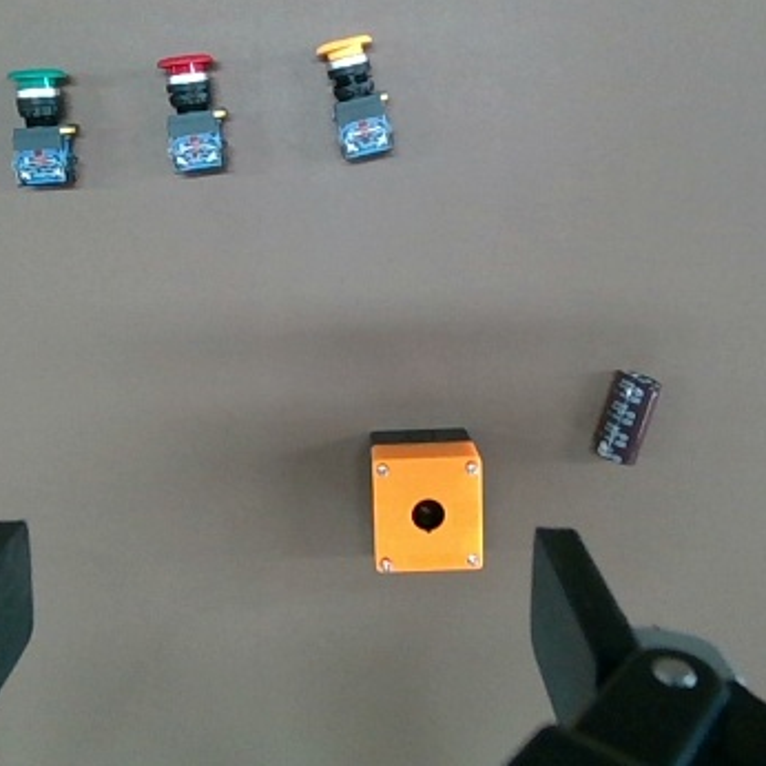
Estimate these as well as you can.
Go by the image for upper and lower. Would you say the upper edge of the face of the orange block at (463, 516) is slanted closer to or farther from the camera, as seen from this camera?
closer to the camera
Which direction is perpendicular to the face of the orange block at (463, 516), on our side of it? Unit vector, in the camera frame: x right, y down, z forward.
x=0.03, y=0.26, z=-0.97
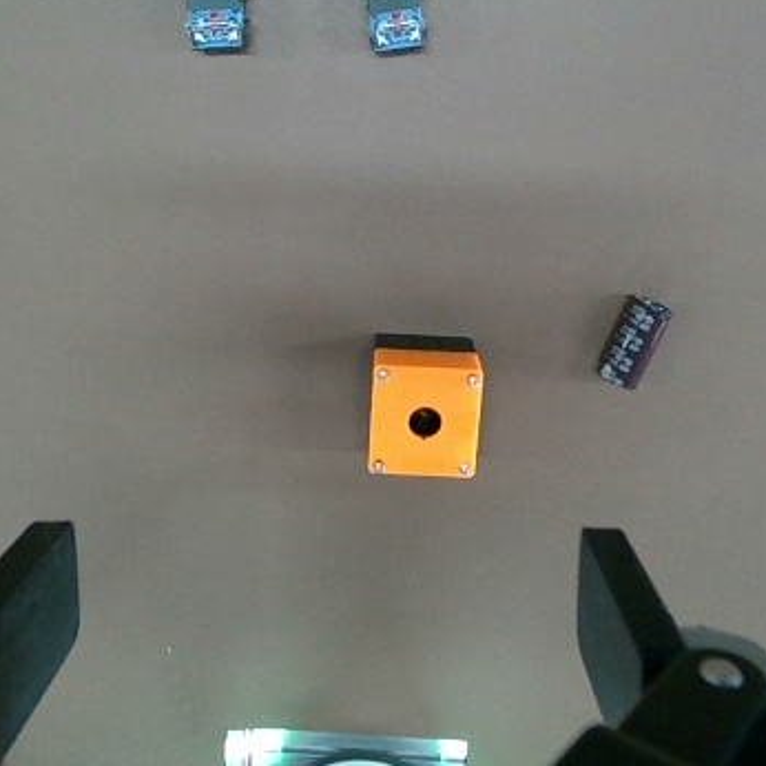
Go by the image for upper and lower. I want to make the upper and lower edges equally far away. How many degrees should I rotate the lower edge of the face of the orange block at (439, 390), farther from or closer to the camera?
turn it closer to the camera by 24 degrees
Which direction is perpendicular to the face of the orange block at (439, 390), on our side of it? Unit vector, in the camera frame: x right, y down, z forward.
x=-0.02, y=0.39, z=-0.92
